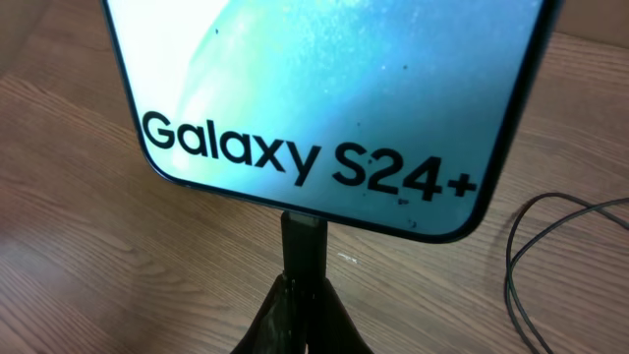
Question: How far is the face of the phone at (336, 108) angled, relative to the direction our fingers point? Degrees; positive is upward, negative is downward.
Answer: -2

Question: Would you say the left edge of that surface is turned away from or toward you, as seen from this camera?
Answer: away

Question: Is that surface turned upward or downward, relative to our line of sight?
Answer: down

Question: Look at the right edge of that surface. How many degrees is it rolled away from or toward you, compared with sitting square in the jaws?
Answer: toward by 16 deg

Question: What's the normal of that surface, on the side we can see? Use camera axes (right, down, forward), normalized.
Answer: [-0.27, 0.43, -0.86]

